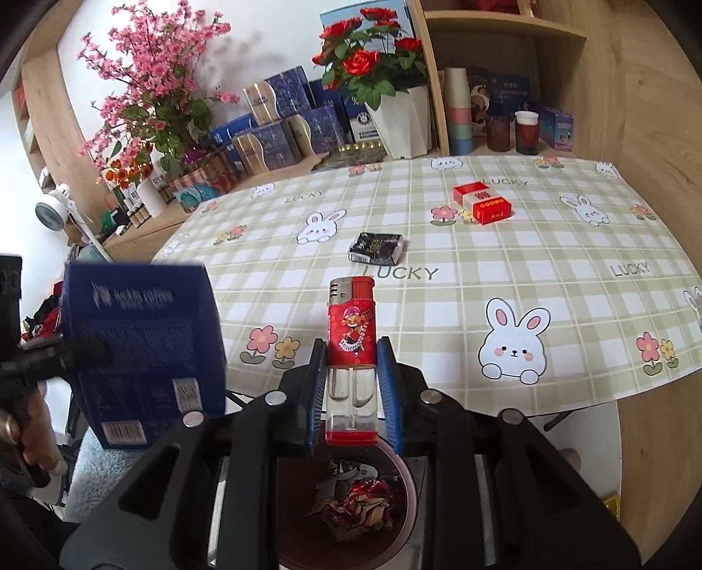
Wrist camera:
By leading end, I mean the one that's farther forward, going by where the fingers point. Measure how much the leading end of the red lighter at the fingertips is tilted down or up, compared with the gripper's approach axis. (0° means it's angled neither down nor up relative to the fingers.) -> Up by 50°.
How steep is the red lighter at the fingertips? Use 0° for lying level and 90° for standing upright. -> 19°.
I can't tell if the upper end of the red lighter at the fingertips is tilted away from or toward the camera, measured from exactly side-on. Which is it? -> Away.
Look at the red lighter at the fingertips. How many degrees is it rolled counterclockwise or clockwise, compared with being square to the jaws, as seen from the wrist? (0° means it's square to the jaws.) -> Clockwise by 1°.
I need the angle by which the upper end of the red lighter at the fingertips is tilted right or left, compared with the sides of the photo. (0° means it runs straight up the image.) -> Right by 1°.
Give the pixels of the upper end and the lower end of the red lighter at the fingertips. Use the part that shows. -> (352,276) and (350,445)
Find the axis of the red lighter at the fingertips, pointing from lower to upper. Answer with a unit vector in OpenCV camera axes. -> x=0.01, y=-0.91, z=0.41
